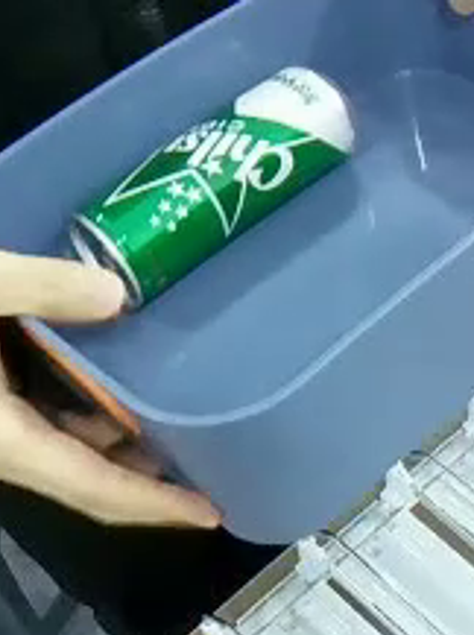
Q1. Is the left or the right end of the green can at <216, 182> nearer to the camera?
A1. left

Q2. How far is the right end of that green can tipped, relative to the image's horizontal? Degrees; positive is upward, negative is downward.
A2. 37

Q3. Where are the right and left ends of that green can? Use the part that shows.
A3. <340, 92> and <96, 276>

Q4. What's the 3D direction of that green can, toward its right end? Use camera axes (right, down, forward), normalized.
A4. (0.75, -0.62, 0.22)

